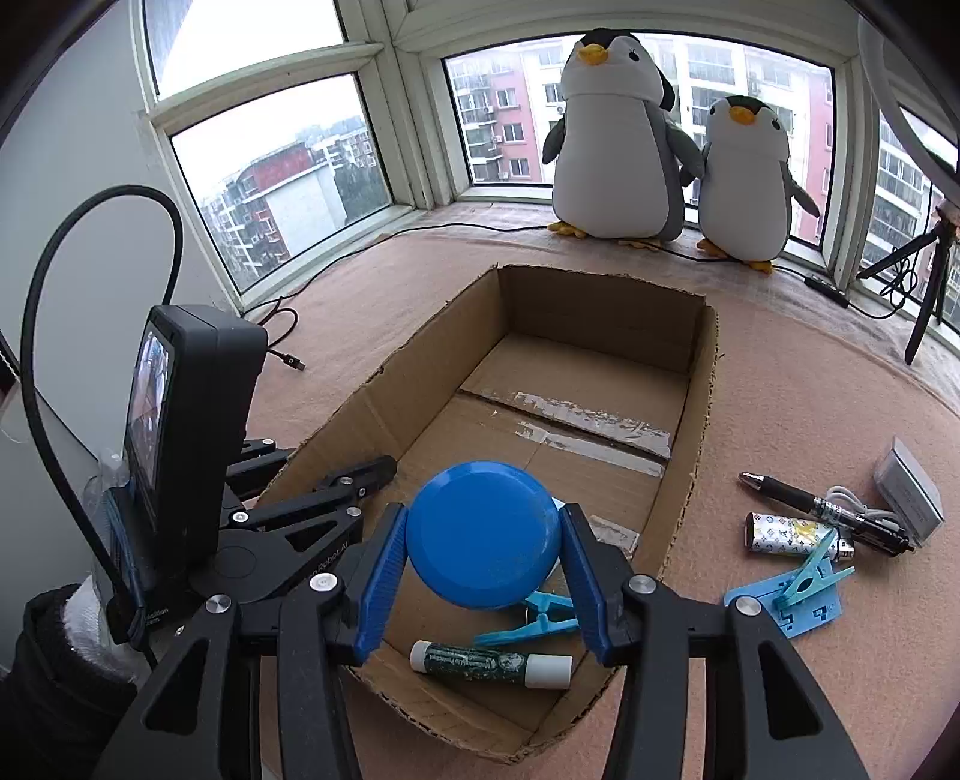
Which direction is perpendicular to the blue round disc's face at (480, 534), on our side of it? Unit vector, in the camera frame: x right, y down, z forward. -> x=-0.04, y=-0.55, z=-0.83
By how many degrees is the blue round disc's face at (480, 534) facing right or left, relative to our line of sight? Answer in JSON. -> {"direction": "left", "degrees": 2}
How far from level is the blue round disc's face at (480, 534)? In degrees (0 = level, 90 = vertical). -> 15 degrees
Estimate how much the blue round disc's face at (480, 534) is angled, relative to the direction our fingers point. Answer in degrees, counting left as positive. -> 3
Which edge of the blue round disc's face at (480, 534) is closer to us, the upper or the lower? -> the lower edge
